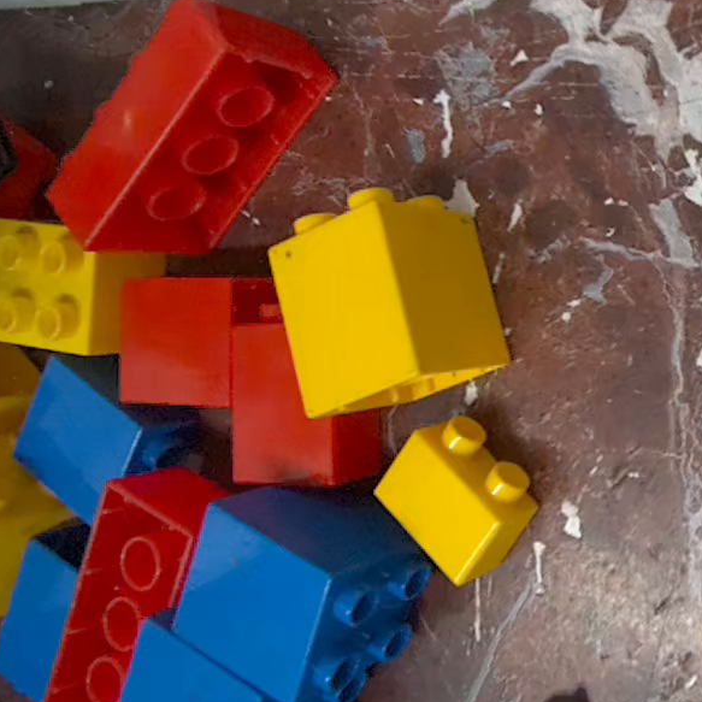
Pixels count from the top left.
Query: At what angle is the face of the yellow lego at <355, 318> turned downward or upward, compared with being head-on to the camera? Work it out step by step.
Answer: Normal (right, down, forward): [-0.72, 0.06, -0.70]
Result: down by 3°
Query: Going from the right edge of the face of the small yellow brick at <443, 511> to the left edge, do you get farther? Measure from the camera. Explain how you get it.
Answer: Normal (right, down, forward): [-0.72, 0.06, -0.69]
Result: yes
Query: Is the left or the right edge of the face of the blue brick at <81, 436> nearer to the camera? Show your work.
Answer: Normal (right, down, forward): [-0.71, 0.07, -0.70]
Result: right
